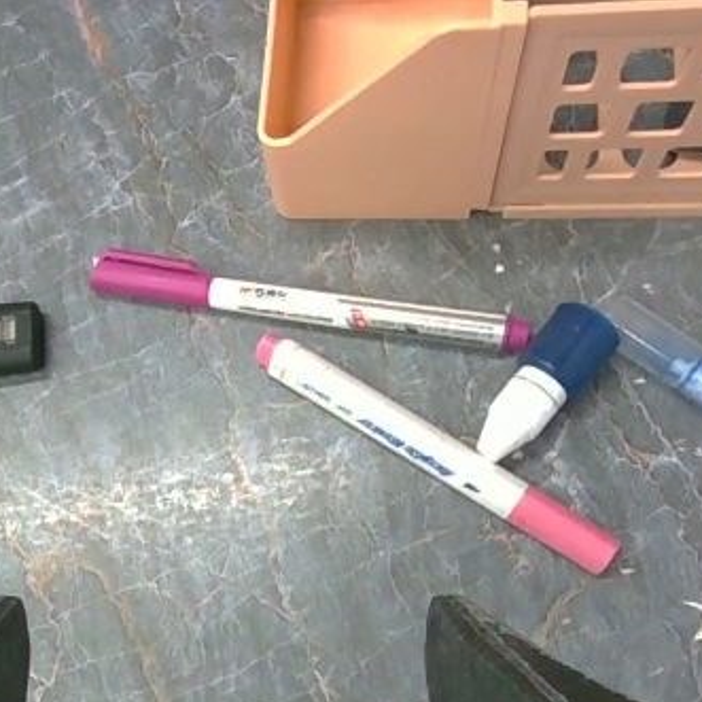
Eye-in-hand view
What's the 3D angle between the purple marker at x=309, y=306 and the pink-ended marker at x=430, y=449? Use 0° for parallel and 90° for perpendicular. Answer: 23°.
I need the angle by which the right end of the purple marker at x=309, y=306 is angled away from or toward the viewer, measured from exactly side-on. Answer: 10° toward the viewer.
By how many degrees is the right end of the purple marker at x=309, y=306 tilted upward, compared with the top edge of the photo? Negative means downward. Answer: -9
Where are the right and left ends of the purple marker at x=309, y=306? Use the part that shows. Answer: x=530, y=339 and x=91, y=273
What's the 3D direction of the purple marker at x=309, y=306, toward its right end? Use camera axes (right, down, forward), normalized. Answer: (0.98, 0.16, -0.11)
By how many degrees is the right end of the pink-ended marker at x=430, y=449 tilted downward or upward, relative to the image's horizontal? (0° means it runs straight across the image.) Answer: 32° downward.
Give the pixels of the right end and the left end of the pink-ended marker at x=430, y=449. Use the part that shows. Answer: x=610, y=562 and x=260, y=342
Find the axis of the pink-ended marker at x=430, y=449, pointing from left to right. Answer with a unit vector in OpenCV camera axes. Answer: (0.83, 0.51, -0.23)
